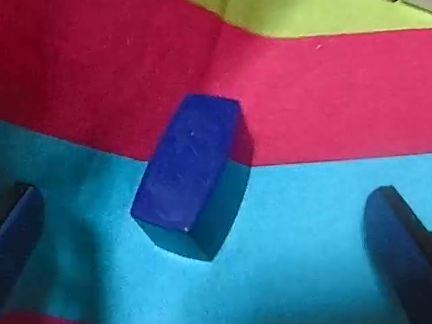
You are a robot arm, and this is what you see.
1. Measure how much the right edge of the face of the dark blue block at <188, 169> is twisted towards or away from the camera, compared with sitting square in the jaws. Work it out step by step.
Normal (right, down, forward): x=-0.19, y=-0.46, z=-0.87
Line between the fingertips: x=1.00, y=0.00, z=0.06
Result: towards by 14°
